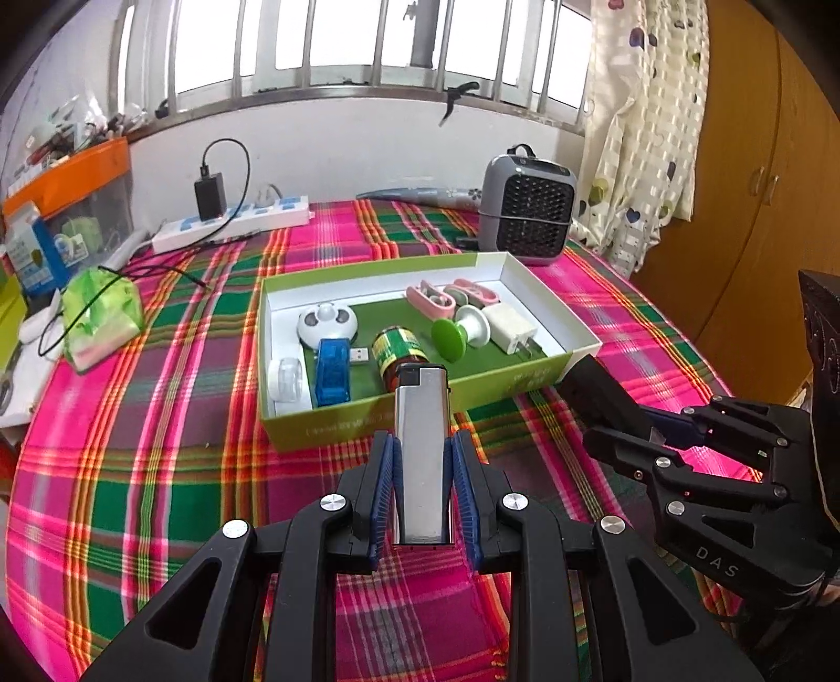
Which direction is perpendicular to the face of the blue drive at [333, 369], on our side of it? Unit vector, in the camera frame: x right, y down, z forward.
x=0.12, y=-0.74, z=-0.67

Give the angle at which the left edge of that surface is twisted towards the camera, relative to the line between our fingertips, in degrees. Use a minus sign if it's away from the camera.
6

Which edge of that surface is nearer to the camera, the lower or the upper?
lower

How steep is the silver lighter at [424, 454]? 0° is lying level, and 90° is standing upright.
12°

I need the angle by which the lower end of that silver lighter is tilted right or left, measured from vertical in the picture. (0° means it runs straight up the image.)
0°

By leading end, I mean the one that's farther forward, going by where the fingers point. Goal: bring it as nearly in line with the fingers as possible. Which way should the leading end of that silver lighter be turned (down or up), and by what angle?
turn it 41° down

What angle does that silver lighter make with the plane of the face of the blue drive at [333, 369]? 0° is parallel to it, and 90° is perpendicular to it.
11°

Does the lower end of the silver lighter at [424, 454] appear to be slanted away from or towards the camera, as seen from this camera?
towards

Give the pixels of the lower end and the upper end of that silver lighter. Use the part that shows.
[423, 545] and [424, 362]

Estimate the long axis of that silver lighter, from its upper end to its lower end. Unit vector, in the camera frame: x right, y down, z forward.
x=-0.01, y=0.80, z=-0.60

